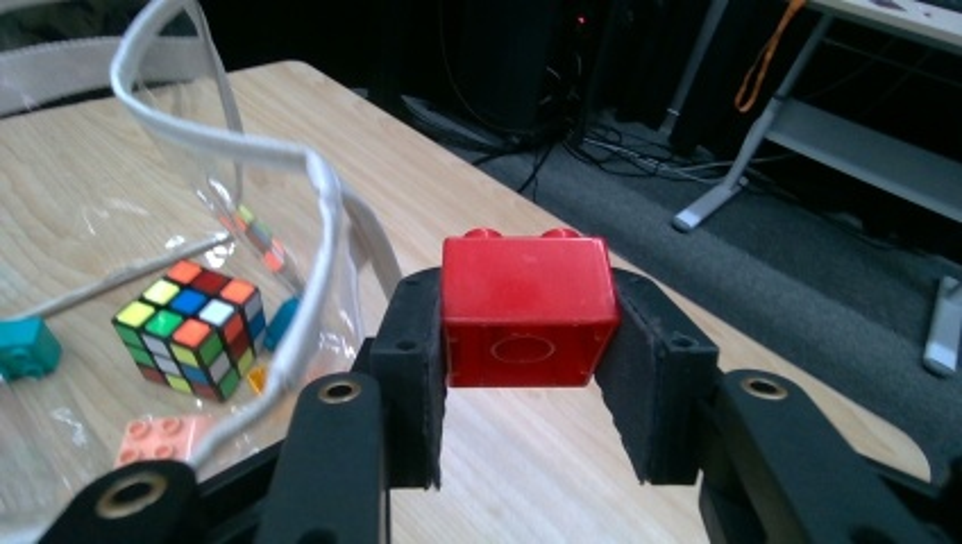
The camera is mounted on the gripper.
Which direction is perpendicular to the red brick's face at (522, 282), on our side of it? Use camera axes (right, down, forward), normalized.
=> (0.00, -0.51, -0.86)
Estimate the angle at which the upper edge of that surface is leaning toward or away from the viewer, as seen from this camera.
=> 30 degrees away from the viewer
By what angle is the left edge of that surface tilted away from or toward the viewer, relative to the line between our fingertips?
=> 1 degree away from the viewer
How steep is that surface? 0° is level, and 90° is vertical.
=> 17 degrees
